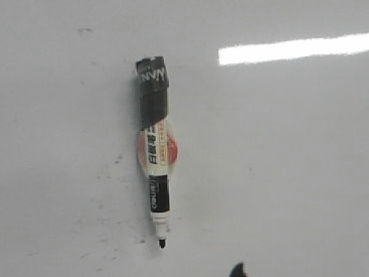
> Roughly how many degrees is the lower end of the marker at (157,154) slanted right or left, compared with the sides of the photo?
3° right
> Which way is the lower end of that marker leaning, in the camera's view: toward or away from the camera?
away
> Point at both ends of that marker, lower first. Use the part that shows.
(161,247) and (151,56)
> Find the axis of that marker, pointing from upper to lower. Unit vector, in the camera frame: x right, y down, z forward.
(0.03, 0.99, 0.17)
